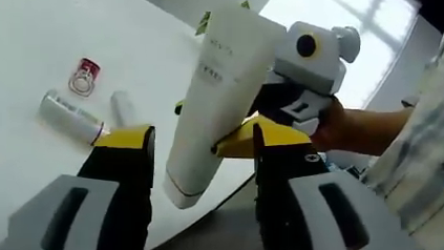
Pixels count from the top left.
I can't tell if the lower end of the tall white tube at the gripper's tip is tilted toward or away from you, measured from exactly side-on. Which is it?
Away from me
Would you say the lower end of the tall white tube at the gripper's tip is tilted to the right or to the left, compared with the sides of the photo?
To the left
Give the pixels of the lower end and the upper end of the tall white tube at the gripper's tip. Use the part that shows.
[169, 203] and [252, 11]
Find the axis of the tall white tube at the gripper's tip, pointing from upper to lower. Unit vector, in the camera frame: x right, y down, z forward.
[-0.35, 0.76, 0.55]
